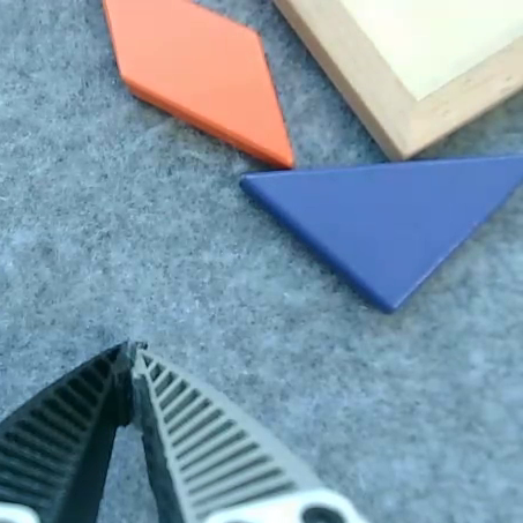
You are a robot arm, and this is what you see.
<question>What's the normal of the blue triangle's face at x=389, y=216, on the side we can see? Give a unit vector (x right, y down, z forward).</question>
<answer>x=0.02, y=-0.10, z=-0.99</answer>
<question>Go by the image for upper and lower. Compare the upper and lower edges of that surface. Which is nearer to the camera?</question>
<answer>Lower</answer>
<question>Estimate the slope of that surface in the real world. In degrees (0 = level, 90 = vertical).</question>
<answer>1°</answer>
